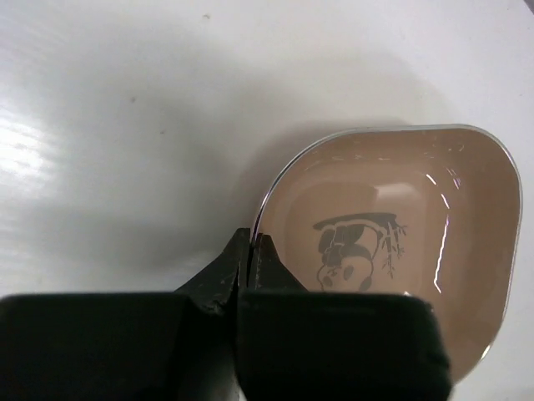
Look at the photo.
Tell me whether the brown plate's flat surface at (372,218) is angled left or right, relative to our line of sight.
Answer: Right
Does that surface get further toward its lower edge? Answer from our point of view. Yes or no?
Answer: Yes
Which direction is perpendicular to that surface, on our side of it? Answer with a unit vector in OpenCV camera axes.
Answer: (0.37, 0.16, -0.91)
